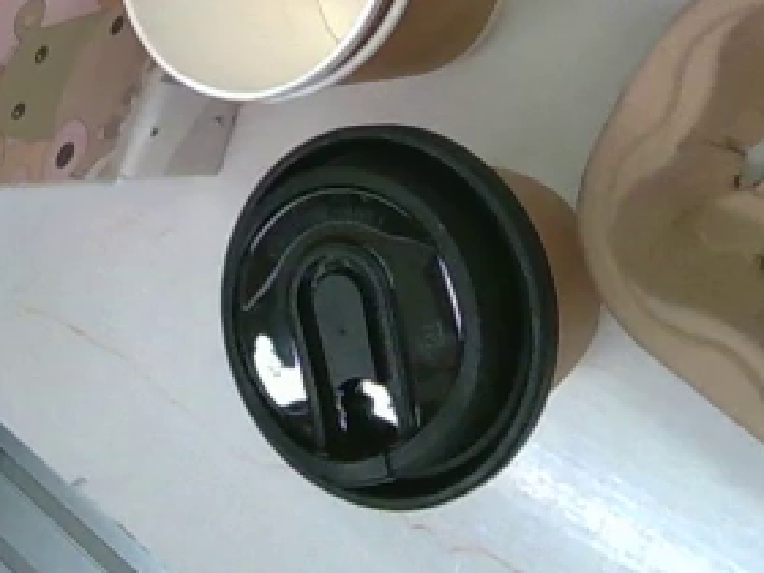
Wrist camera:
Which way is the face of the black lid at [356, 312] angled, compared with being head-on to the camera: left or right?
left
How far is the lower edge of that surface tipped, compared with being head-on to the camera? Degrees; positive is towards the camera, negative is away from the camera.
-8
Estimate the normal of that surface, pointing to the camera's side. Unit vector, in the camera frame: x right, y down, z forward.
(-0.47, 0.10, -0.88)
